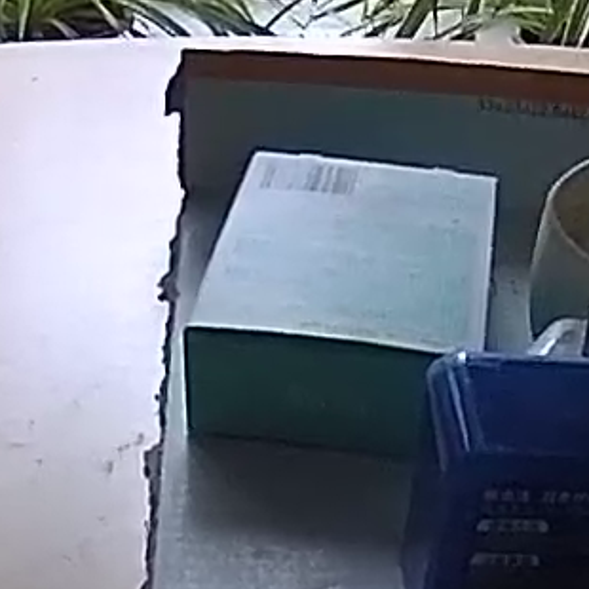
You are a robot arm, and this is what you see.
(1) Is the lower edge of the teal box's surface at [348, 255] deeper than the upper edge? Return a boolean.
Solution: False
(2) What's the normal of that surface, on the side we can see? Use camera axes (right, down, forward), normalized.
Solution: x=0.03, y=-0.86, z=-0.51
